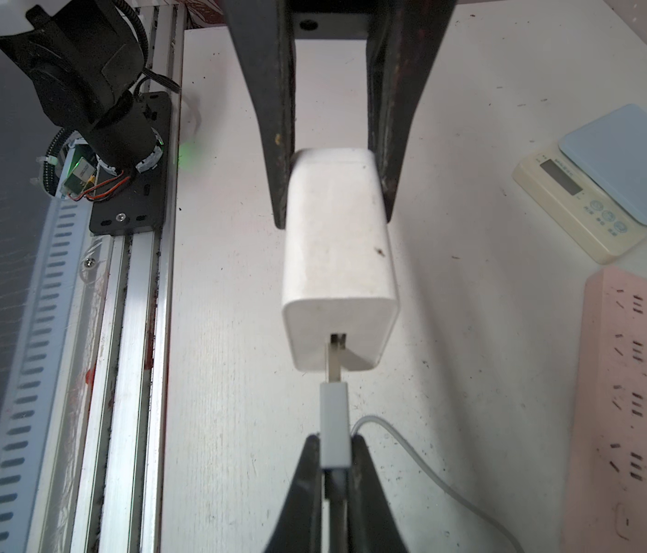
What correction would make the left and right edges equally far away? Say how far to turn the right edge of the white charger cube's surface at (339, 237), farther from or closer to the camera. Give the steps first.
Normal (right, down, forward): [0.00, -0.55, -0.84]
Result: turn it 3 degrees closer to the camera
